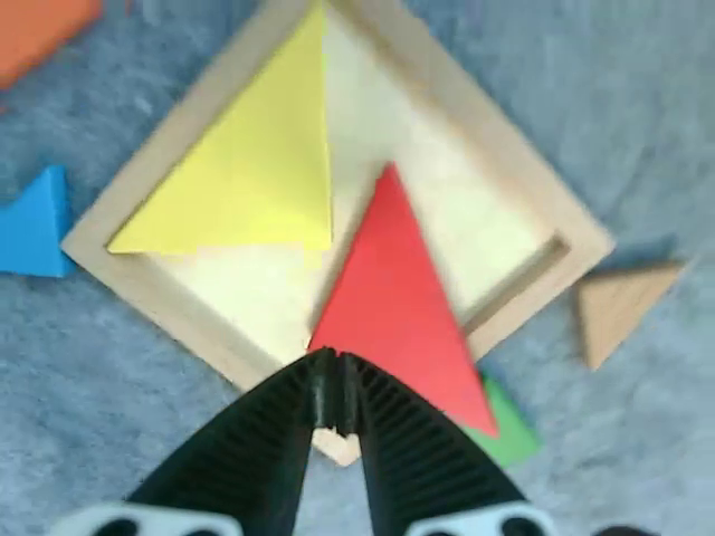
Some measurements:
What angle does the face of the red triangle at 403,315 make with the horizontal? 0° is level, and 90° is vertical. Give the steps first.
Normal (right, down, forward): (-0.07, 0.36, -0.93)
Up: (-0.01, 0.34, -0.94)
Result: 3 degrees

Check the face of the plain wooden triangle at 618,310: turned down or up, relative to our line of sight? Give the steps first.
Normal (right, down, forward): (-0.02, 0.34, -0.94)
Result: Down

